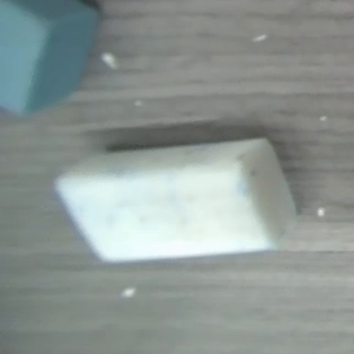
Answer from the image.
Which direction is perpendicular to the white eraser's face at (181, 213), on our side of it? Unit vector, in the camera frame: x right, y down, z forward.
[-0.62, 0.55, -0.56]
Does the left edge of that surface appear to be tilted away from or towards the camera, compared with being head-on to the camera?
Away.
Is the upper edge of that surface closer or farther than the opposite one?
Closer.
